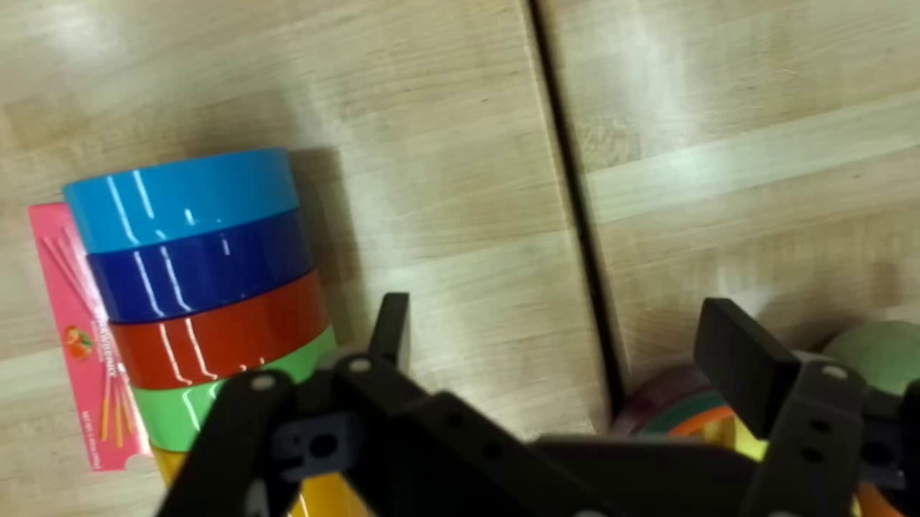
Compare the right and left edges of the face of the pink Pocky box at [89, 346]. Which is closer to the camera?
The right edge.
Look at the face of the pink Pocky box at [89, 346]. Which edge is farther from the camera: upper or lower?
The lower edge.
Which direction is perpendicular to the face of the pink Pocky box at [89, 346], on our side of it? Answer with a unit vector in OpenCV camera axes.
x=-0.10, y=0.18, z=-0.98
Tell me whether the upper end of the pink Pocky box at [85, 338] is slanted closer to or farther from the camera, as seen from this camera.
Closer to the camera.
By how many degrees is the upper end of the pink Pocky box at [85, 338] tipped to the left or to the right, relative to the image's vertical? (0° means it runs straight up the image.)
16 deg to the left.
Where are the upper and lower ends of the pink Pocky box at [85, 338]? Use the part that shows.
[46, 204] and [123, 469]
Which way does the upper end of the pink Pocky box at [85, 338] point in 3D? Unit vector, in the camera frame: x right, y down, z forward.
x=-0.16, y=-0.97, z=-0.16
